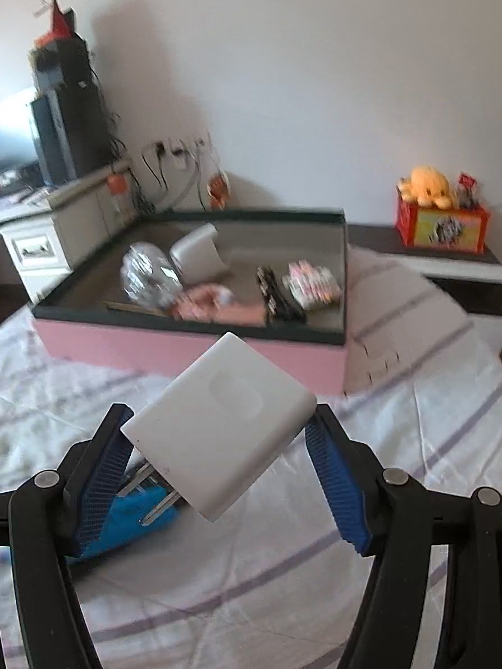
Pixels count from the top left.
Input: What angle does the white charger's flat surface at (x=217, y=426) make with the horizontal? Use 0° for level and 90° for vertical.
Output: 18 deg
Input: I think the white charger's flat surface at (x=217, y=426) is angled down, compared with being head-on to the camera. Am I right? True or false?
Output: False
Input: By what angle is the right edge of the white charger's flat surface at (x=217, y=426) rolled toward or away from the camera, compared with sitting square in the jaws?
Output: Toward by 1 deg
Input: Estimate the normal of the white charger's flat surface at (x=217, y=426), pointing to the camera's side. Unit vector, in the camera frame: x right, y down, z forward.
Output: (0.06, -0.56, -0.82)
